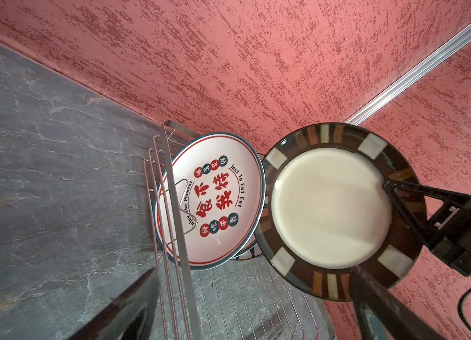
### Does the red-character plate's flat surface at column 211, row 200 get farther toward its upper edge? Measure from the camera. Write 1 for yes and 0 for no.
1

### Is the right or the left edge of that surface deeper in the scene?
left

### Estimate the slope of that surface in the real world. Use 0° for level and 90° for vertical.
76°

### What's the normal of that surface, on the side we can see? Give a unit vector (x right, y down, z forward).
[-0.44, -0.36, -0.82]

